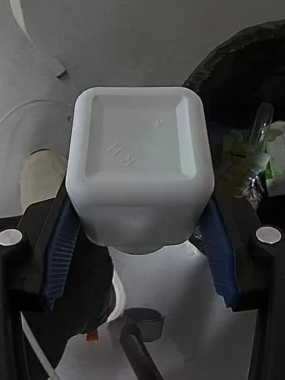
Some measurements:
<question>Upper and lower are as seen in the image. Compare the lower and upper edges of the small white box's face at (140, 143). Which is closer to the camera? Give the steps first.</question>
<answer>Normal (right, down, forward): [0.02, -0.31, -0.95]
Result: Lower</answer>
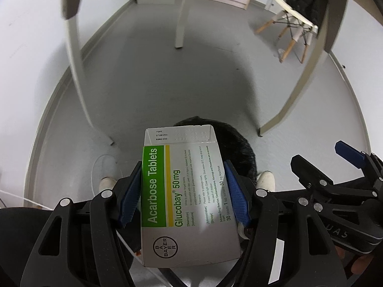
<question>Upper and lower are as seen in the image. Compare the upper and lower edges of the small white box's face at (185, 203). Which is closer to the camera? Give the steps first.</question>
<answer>Normal (right, down, forward): [0.05, -0.60, -0.80]
Result: Lower</answer>
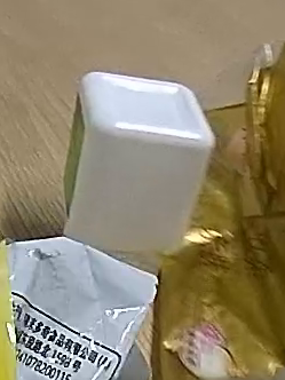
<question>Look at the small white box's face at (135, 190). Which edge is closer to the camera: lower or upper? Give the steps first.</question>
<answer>Normal (right, down, forward): [-0.01, 0.51, -0.86]
Result: Upper</answer>
